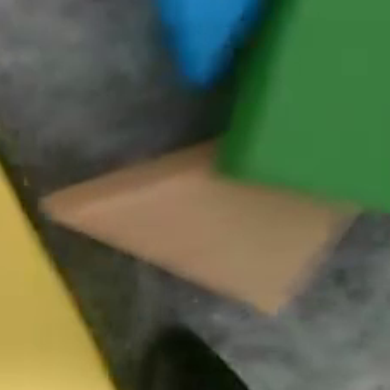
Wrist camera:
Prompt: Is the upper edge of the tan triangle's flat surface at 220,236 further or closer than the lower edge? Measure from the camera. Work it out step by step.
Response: Normal (right, down, forward): [0.27, 0.42, -0.87]
Result: closer

